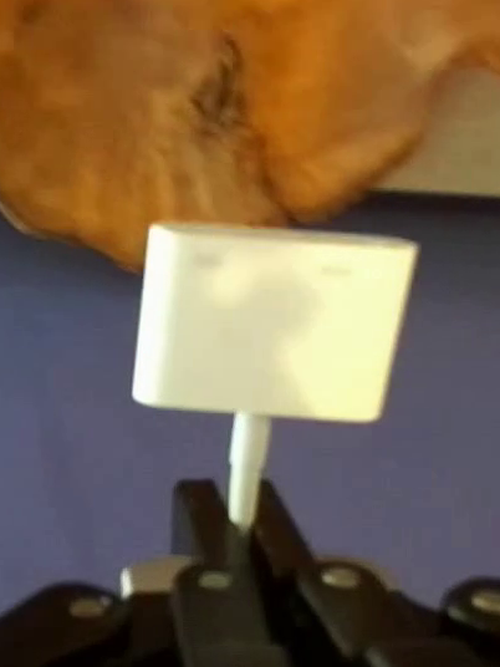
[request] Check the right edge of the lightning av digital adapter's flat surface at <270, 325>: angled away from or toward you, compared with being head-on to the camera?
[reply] away
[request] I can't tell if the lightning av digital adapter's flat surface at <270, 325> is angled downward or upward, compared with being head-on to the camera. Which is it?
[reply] down
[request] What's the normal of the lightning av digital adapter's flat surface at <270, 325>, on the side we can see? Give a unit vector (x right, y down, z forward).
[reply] x=0.12, y=0.25, z=-0.96
